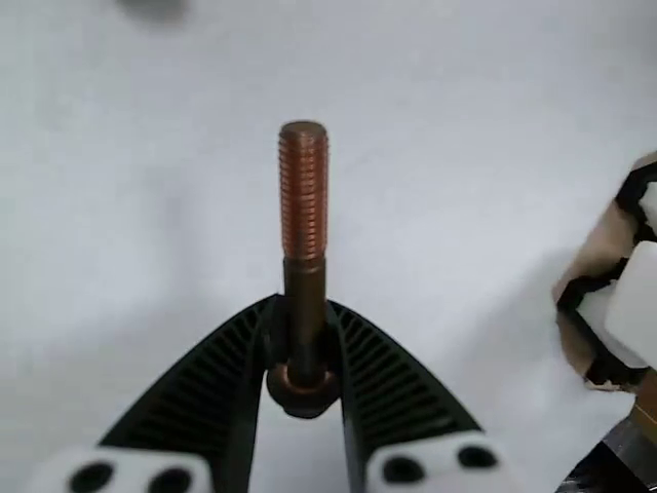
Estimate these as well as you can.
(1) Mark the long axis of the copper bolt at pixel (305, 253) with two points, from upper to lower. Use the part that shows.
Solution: (304, 121) and (305, 386)
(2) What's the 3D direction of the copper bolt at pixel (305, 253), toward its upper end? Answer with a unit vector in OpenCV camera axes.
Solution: [0.02, -0.84, -0.55]
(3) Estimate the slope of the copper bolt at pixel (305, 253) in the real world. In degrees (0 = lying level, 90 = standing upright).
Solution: 8 deg
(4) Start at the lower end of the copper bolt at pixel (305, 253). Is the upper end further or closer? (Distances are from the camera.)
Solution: closer
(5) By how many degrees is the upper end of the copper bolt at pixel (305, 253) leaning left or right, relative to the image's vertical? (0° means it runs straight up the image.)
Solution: 0 deg
